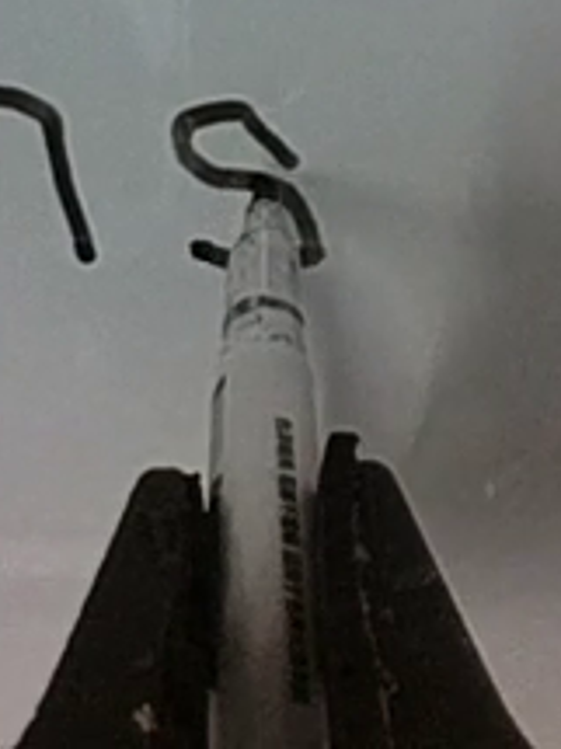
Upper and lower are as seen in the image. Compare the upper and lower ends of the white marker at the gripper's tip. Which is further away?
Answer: upper
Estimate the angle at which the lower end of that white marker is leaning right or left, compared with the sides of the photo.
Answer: 1° right
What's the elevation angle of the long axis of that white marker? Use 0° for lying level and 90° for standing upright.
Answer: 33°
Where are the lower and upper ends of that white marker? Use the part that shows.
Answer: (269, 748) and (261, 200)
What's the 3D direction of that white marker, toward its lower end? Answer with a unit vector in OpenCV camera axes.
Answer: x=0.02, y=0.50, z=-0.87
